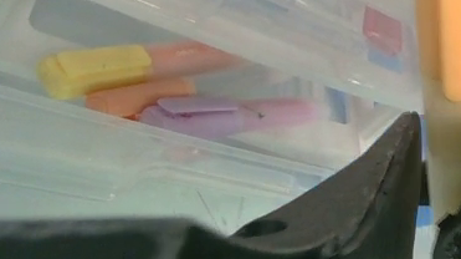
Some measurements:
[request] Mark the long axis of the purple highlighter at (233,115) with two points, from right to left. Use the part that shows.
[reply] (316,112) and (139,119)
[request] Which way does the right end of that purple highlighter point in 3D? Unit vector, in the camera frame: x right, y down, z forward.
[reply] (0.78, -0.04, 0.62)
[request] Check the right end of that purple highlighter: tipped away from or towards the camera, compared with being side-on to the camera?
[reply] away from the camera
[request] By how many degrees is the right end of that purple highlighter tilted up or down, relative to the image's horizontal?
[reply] 2° up
